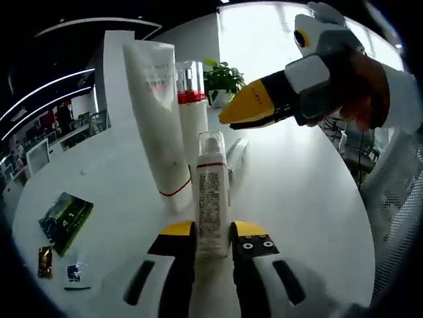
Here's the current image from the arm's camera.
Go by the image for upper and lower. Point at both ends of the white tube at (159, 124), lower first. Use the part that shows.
(183, 210) and (148, 38)

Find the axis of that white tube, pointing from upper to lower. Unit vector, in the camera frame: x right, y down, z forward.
[0.11, 0.89, 0.45]

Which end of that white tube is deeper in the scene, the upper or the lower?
Lower

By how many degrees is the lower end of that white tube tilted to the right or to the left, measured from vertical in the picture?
Right by 12°

